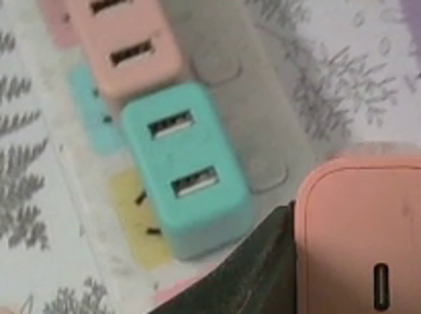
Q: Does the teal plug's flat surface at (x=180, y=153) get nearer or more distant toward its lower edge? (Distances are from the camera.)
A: nearer
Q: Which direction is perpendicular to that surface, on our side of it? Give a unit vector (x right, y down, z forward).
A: [-0.04, -0.32, -0.95]
